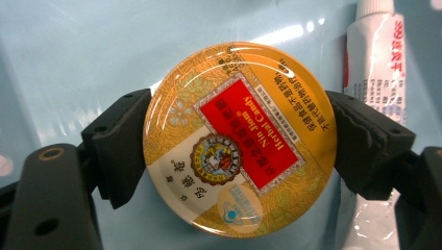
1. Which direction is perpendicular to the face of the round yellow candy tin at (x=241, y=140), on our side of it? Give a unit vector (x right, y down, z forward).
x=0.05, y=0.01, z=-1.00
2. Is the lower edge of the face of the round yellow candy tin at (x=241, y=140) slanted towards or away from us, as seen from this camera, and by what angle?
Away from us by 4 deg.
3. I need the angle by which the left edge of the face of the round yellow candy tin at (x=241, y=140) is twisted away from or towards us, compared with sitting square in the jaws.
Towards us by 3 deg.
